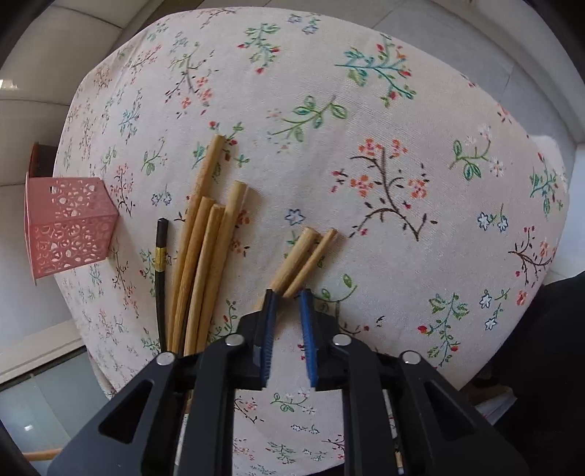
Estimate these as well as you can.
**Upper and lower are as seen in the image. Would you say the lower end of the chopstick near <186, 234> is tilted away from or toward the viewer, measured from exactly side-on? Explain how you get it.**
Ends: lower <169, 338>; upper <218, 134>
Axis, upper to lower (right, down, forward): (-0.38, 0.90, 0.24)
Result: away

